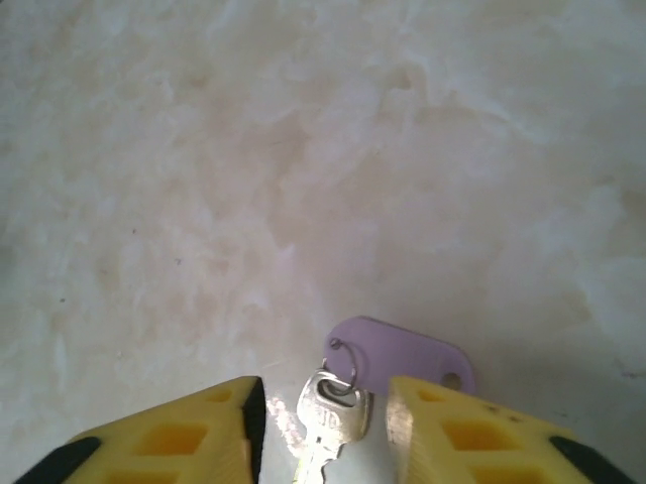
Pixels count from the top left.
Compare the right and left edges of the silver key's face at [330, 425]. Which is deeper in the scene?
left

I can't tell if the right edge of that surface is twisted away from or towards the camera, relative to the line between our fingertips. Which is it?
towards

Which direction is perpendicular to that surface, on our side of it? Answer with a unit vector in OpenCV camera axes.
x=-0.37, y=-0.31, z=-0.88

